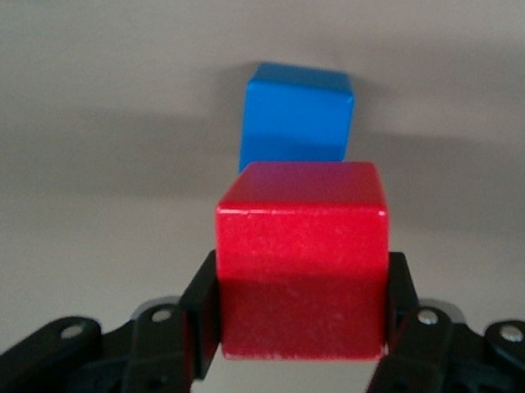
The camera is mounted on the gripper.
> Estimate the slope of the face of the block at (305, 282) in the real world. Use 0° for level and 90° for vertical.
11°.
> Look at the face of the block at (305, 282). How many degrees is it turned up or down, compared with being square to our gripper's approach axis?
0°.
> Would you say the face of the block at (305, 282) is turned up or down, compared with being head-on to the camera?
Down.
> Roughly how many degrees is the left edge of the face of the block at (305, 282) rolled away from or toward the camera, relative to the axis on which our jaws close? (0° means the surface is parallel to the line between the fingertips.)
0°.
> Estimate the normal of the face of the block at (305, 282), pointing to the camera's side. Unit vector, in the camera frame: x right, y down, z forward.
[-0.16, 0.29, -0.94]
